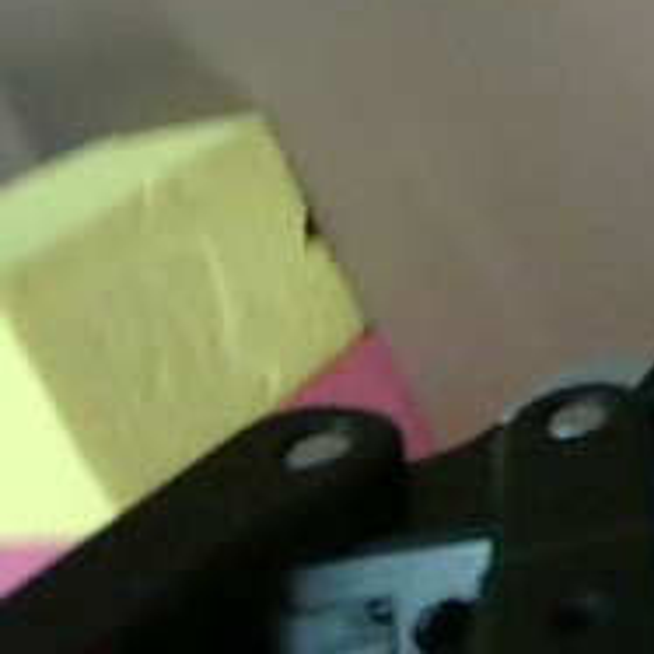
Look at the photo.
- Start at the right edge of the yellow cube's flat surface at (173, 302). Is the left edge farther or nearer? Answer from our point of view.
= Nearer
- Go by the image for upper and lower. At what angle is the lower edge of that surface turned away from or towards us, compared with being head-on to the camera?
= Towards by 1 degree
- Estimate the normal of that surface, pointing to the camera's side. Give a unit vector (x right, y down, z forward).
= x=0.63, y=-0.01, z=-0.78
